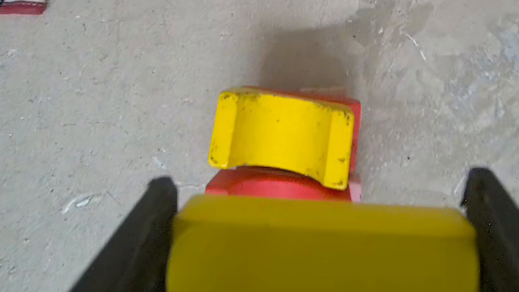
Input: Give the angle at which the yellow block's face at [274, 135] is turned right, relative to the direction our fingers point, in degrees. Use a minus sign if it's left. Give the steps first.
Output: Normal (right, down, forward): (-0.15, 0.12, -0.98)
Fingers: (0.07, -0.76, 0.65)
Result: -4
